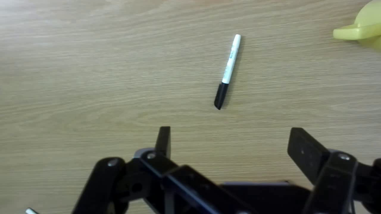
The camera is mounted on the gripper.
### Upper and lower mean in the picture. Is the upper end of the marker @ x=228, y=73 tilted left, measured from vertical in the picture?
no

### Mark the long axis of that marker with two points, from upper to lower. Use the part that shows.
x=239, y=34 and x=217, y=109

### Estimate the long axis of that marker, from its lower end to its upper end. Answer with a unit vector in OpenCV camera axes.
(0.24, -0.92, -0.30)

